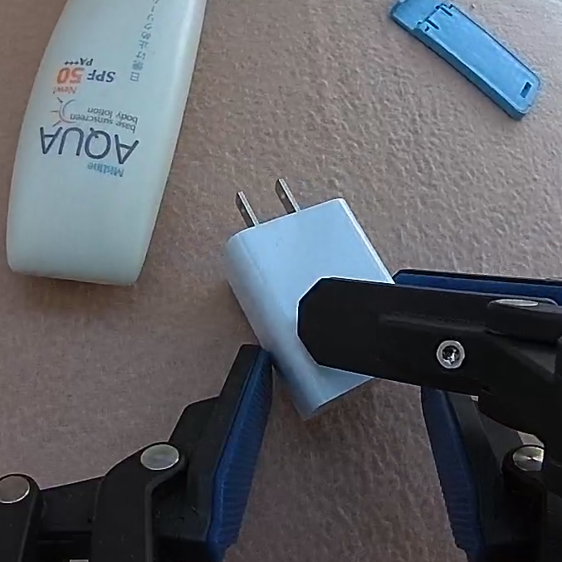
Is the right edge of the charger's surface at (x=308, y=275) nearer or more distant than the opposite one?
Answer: More distant.
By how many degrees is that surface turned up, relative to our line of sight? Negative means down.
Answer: 16
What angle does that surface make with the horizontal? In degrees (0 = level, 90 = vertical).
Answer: 4°.
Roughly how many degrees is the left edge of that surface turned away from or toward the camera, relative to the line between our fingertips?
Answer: 18° toward the camera.
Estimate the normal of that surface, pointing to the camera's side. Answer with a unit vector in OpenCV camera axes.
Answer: x=0.20, y=-0.26, z=-0.94
